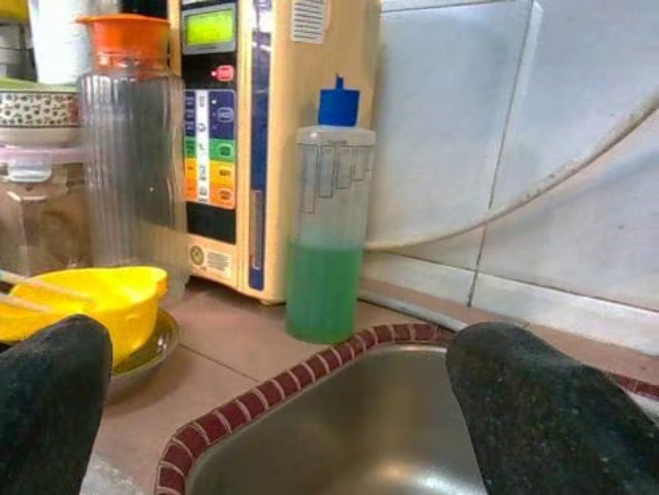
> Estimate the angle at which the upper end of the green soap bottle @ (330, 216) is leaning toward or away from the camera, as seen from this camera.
10 degrees toward the camera.
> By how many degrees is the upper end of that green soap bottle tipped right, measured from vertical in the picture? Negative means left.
6
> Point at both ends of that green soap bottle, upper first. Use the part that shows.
(344, 78) and (317, 343)
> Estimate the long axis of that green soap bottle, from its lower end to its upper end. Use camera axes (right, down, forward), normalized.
x=0.09, y=-0.97, z=-0.22
